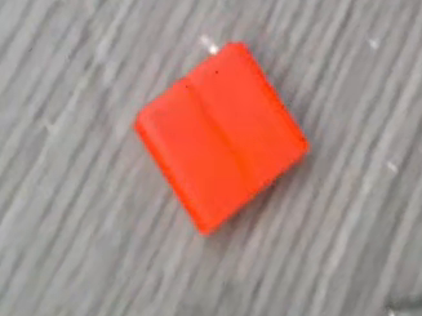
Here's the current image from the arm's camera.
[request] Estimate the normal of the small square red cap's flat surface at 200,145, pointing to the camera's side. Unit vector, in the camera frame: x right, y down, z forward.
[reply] (0.12, 0.02, -0.99)
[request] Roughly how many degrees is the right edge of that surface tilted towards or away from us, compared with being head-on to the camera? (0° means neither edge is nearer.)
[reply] 6 deg away from us
